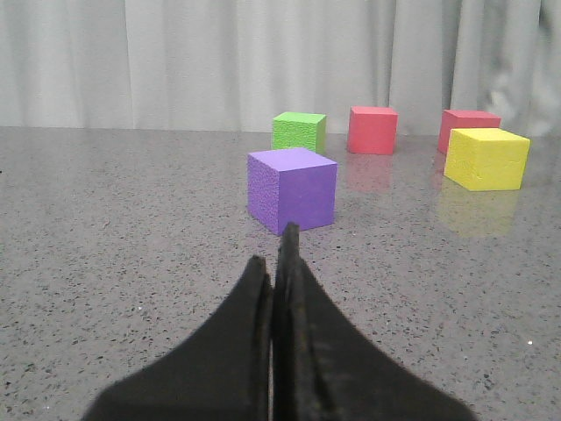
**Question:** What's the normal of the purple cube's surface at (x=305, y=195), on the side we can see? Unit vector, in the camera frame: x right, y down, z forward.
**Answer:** (0.48, 0.36, -0.80)

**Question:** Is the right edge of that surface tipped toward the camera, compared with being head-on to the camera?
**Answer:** no

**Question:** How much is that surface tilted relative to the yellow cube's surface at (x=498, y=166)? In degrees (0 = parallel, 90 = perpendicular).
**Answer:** 21 degrees

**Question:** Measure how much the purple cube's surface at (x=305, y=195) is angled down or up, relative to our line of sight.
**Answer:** down by 23 degrees

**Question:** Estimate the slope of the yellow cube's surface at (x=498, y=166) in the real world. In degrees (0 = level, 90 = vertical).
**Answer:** 90 degrees

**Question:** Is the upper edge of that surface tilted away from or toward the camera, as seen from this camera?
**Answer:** toward

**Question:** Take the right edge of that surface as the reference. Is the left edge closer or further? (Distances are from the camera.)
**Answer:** closer

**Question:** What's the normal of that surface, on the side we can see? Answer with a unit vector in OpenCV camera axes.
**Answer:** (0.14, 0.40, -0.91)

